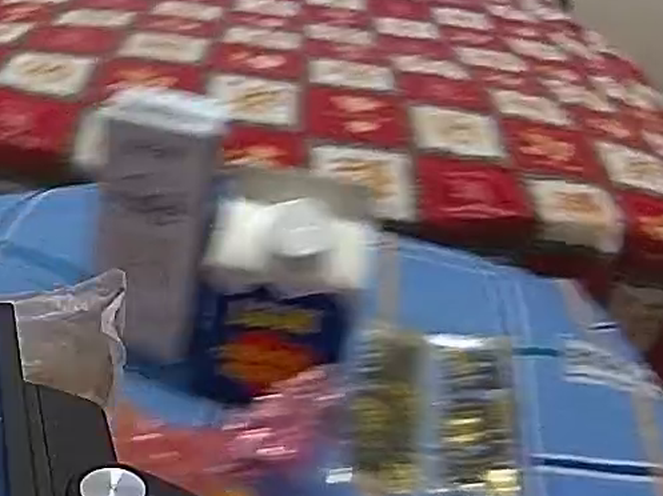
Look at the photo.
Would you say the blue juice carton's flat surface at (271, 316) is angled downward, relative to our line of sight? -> Yes
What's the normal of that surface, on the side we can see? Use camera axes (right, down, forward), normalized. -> (0.01, 0.45, -0.89)
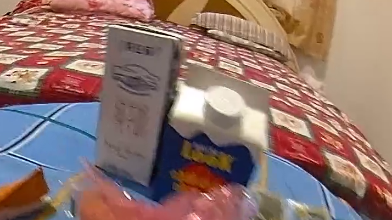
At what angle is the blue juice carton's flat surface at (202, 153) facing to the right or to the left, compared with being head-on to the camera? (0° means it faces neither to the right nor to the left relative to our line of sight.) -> To the left by 4°
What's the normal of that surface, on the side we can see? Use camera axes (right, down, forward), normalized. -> (-0.08, 0.25, -0.97)
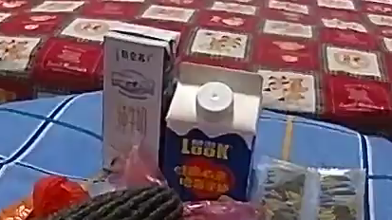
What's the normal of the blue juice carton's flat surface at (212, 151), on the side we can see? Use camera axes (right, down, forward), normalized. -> (-0.17, 0.38, -0.91)
